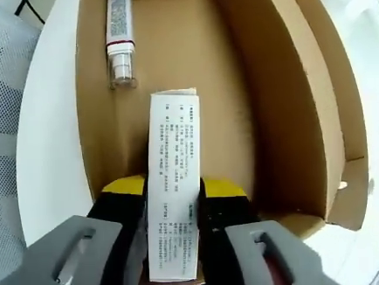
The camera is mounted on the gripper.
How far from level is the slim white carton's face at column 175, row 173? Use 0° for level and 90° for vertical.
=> 7°
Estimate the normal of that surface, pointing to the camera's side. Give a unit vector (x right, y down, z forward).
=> [0.14, -0.12, -0.98]
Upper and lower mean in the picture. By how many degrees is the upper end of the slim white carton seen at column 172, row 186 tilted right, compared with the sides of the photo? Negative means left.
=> 1
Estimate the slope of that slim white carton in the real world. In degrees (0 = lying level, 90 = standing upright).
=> 7°
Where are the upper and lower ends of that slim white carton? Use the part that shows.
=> column 173, row 88 and column 169, row 282
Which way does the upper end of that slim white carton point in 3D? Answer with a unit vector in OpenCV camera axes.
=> [0.00, -0.99, 0.12]
